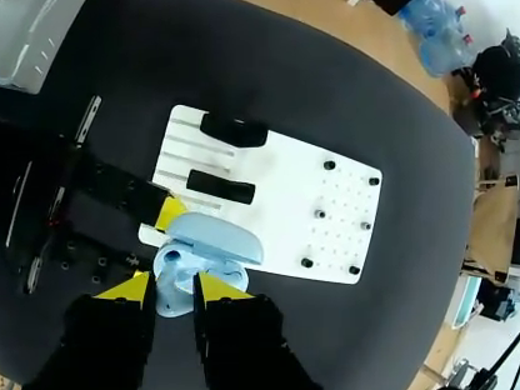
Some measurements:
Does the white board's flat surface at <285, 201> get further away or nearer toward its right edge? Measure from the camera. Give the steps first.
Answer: Normal (right, down, forward): x=0.31, y=0.00, z=-0.95
Result: further away
